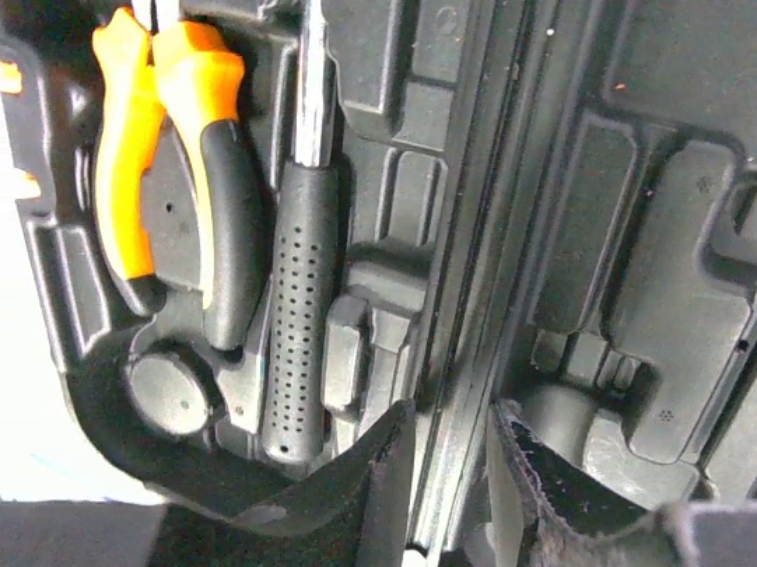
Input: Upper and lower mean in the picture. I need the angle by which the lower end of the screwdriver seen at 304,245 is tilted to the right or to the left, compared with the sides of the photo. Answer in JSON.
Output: {"direction": "left", "degrees": 5}
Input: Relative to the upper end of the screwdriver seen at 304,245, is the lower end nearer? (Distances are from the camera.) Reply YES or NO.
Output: NO
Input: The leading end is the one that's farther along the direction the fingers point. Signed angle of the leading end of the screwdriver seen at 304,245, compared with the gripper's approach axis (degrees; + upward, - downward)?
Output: 66
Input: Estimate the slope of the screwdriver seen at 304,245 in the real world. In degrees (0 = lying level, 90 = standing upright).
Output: 3°.
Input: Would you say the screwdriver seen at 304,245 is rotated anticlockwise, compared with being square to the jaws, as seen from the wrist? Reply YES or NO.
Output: NO
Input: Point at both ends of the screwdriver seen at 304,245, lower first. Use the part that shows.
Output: 287,465 and 324,1
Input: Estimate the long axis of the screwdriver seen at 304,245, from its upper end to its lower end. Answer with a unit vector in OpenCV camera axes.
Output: (-0.14, 0.93, 0.35)
